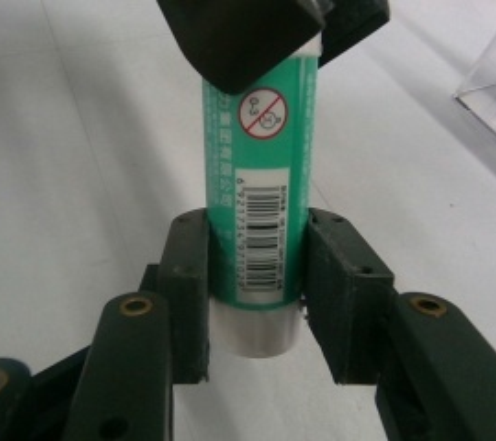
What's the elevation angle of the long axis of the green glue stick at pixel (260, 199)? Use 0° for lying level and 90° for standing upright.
51 deg

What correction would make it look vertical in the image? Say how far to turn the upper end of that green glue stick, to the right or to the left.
Turn it left by 2 deg

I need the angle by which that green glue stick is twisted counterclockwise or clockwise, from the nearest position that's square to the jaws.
0 deg

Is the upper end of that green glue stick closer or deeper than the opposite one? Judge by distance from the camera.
Closer

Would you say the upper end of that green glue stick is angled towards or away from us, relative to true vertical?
Away

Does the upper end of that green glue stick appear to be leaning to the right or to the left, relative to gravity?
Left

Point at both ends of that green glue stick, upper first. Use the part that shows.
(267, 36) and (254, 356)

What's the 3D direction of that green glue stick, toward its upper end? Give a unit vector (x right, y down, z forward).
x=0.03, y=-0.96, z=-0.29

